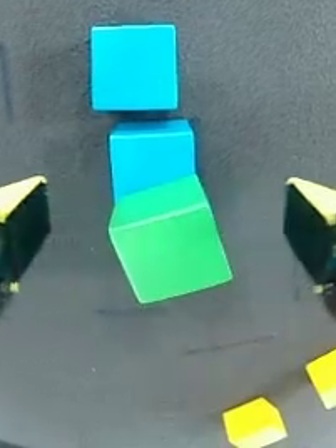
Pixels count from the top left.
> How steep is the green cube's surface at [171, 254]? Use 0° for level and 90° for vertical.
1 degree
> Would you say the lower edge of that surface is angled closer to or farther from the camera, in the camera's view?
farther from the camera
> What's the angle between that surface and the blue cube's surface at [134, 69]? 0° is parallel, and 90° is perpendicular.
1 degree
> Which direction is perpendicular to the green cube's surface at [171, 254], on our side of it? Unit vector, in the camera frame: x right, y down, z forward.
(0.04, 0.39, -0.92)
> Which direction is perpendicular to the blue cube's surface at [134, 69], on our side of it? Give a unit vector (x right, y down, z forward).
(0.05, 0.41, -0.91)
